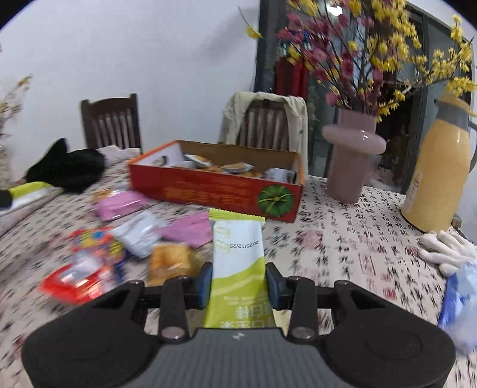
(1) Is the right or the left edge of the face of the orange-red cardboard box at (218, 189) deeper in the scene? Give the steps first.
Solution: Normal (right, down, forward): [-0.22, 0.43, -0.87]
Result: The left edge.
